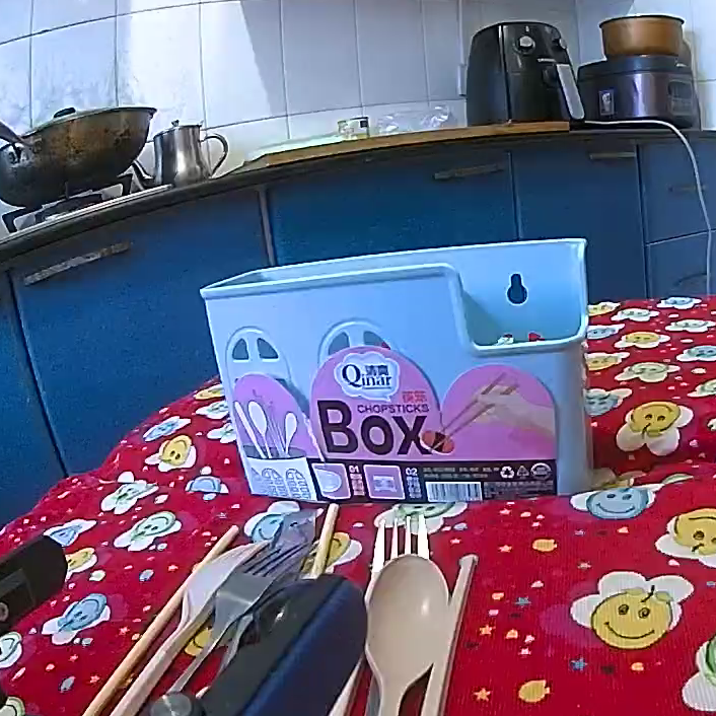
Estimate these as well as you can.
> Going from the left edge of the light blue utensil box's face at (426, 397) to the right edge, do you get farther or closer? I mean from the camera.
closer
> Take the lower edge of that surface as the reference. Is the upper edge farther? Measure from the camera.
no
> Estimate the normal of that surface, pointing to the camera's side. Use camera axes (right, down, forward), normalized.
[-0.33, 0.29, -0.90]
